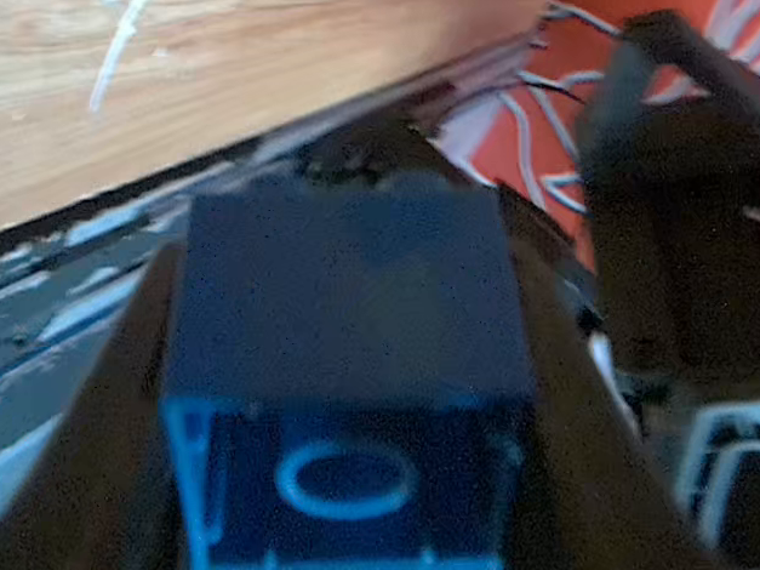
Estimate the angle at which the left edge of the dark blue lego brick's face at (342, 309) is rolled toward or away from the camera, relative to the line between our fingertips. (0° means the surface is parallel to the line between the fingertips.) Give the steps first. Normal (right, down, forward): [0.11, -0.40, -0.91]
Line between the fingertips: [1.00, -0.02, 0.05]
Result: 4 degrees toward
